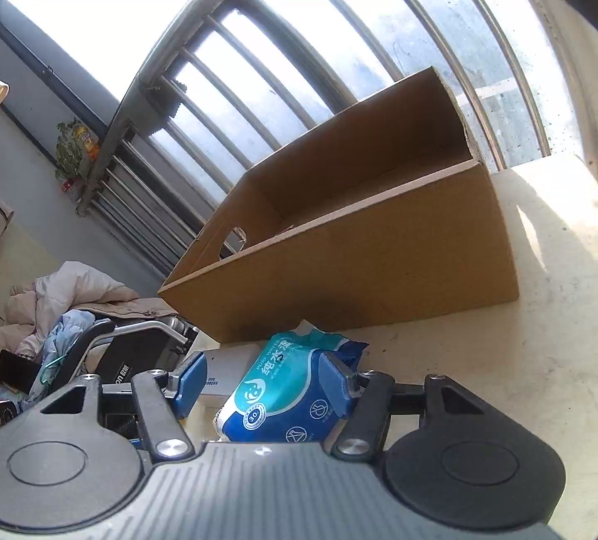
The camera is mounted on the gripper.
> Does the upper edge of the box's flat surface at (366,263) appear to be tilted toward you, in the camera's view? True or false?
True
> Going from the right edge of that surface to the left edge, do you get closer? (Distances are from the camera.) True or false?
False
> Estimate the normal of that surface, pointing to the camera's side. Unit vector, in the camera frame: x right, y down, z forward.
[-0.29, 0.72, -0.63]
